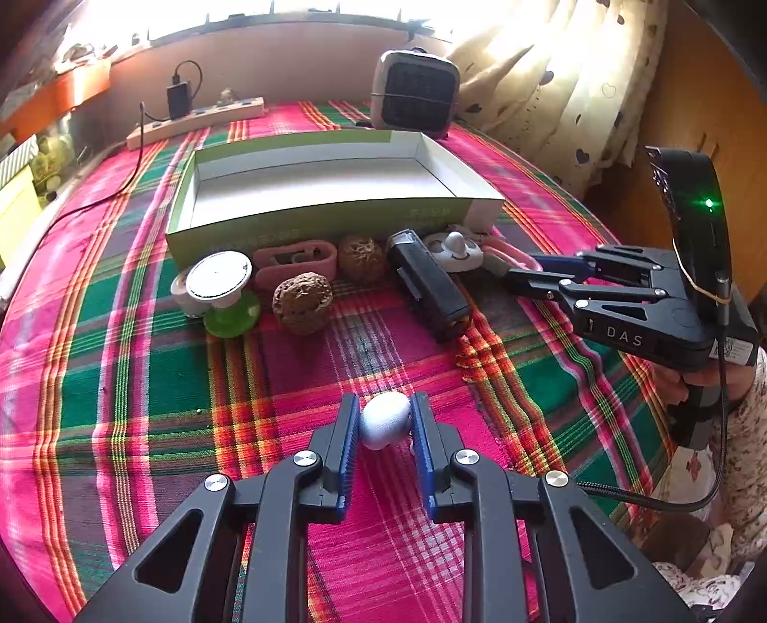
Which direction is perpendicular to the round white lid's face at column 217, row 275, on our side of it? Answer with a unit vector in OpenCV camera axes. (0.13, -0.64, -0.76)
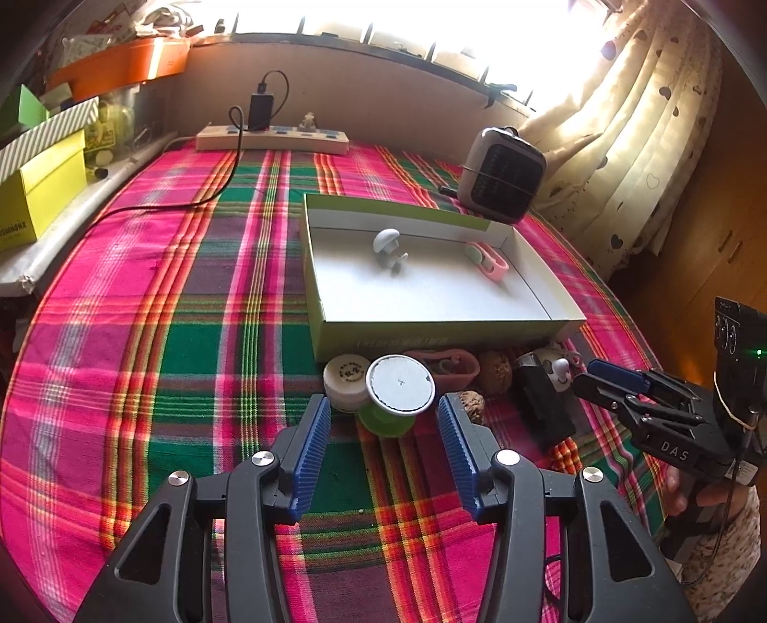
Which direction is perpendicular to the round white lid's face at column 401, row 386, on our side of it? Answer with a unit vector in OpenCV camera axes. (0.24, -0.70, -0.68)
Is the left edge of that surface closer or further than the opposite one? closer
